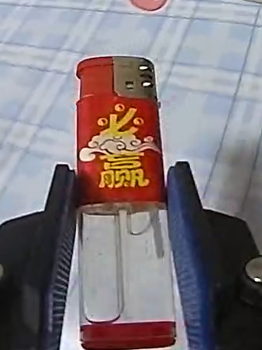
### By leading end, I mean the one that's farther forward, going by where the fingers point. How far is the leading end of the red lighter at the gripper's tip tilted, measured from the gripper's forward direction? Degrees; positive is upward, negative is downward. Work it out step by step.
Ends: upper [113, 56]; lower [128, 349]
Axis, lower to upper (right, down, forward): (-0.06, -0.91, 0.40)
Fingers: (-0.02, -0.47, 0.88)
Result: 38

